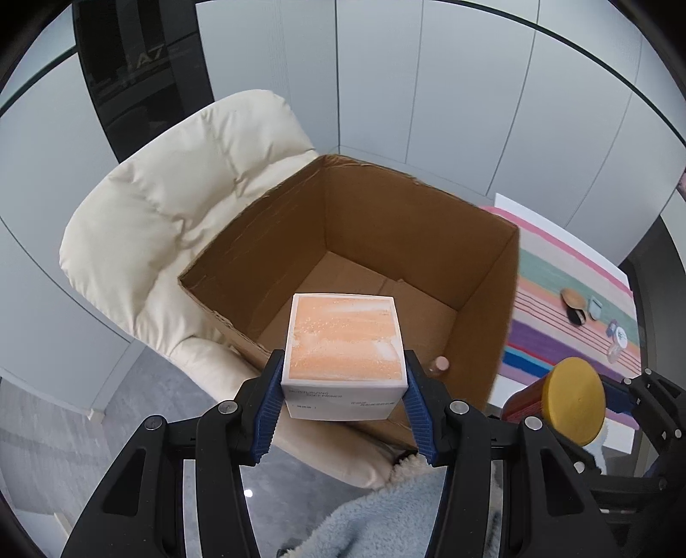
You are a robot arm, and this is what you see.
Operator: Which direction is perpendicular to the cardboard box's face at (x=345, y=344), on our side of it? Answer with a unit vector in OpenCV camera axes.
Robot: (0.07, -0.71, -0.71)
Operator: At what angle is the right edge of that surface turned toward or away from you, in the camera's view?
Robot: 5 degrees away from me
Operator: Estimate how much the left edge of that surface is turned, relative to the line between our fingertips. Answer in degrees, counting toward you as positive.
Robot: 3
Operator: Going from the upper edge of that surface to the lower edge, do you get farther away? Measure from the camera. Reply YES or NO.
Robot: NO
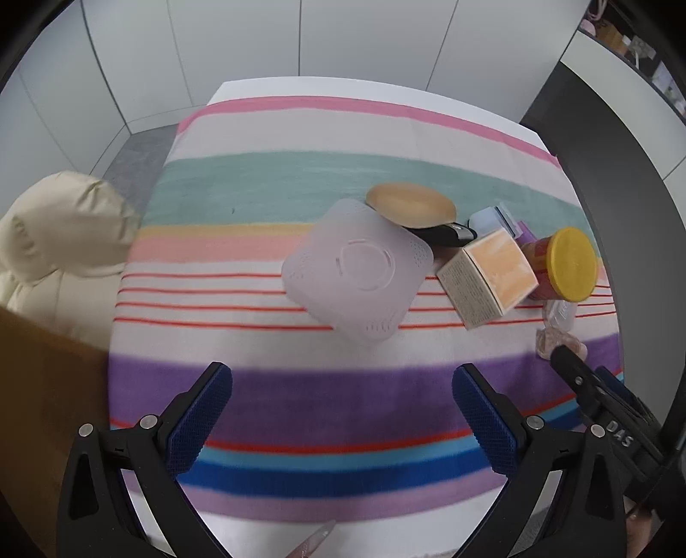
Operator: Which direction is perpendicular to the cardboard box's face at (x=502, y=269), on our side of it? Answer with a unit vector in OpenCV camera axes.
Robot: (0.11, -0.35, -0.93)
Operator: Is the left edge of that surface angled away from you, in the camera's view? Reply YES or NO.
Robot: NO
